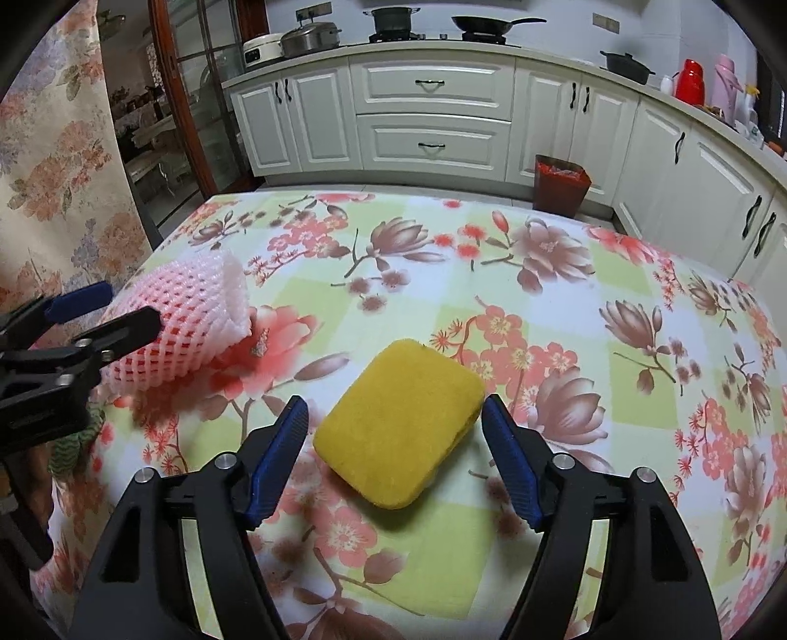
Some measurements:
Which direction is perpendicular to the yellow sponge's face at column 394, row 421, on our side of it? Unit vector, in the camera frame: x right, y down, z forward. [-0.10, -0.64, -0.76]
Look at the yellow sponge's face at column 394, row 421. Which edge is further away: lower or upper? The upper edge
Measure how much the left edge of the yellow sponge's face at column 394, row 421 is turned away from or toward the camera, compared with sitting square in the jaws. 6 degrees away from the camera
